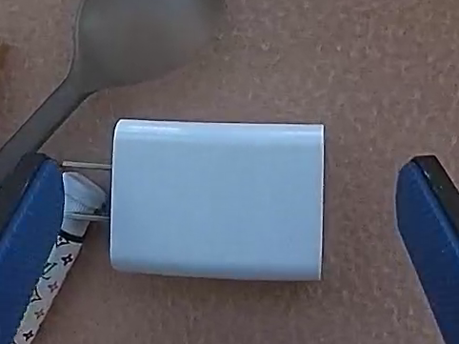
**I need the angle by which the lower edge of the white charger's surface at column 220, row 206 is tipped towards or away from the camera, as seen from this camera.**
Away by 4 degrees

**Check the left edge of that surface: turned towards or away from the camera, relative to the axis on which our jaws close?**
Away

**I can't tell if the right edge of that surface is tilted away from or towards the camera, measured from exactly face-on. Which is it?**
Towards

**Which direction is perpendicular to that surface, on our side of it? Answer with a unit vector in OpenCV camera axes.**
x=-0.15, y=0.02, z=-0.99

